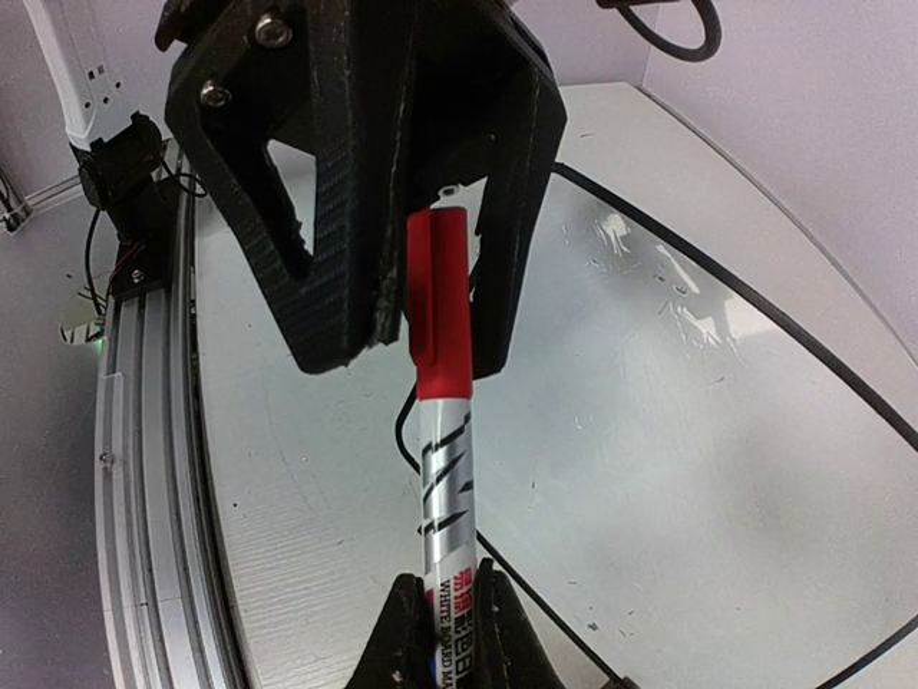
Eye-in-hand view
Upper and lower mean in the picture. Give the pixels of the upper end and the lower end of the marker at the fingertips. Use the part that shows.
x=438, y=209 and x=454, y=688
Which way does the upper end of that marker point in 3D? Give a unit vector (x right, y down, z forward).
[-0.04, -0.98, 0.22]
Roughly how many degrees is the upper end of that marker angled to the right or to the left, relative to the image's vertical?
left by 2°
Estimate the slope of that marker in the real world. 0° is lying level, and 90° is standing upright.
24°
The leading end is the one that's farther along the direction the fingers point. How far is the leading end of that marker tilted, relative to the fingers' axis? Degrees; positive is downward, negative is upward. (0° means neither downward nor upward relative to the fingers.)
-51
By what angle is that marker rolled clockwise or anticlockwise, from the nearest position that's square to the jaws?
anticlockwise by 2°
